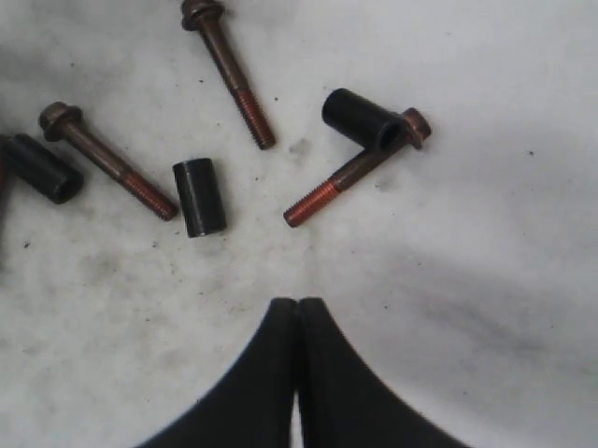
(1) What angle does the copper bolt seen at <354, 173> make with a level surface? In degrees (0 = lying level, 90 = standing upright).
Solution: 7 deg
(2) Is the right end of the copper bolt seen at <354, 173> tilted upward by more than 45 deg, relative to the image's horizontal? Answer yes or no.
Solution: no
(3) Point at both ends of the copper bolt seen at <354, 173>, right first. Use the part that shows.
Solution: <428, 123> and <285, 220>
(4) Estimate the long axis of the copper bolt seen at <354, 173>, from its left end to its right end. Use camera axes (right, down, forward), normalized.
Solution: x=0.80, y=-0.54, z=-0.25
